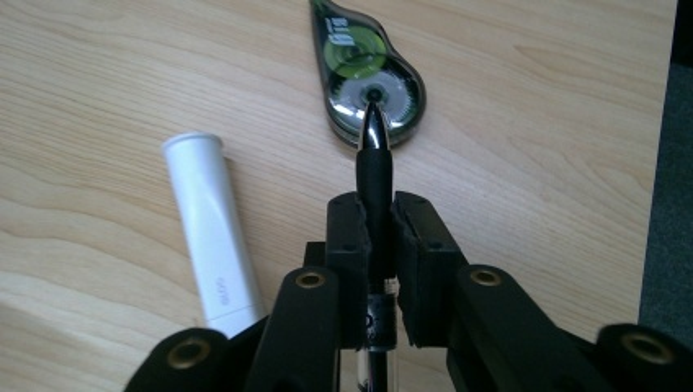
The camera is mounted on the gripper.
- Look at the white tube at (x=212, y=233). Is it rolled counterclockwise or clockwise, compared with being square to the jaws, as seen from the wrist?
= counterclockwise
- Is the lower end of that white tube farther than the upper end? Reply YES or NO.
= NO
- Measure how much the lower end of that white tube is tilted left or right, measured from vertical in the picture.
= right by 14 degrees
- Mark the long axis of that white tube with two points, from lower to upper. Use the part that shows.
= (x=237, y=334) and (x=187, y=133)
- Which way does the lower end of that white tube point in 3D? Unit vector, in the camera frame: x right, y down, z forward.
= x=0.31, y=0.92, z=-0.22
